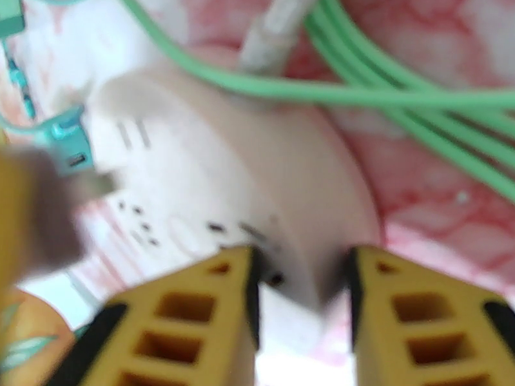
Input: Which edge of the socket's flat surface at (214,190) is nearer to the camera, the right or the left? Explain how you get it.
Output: Normal (right, down, forward): (-0.64, 0.47, -0.61)
Result: right
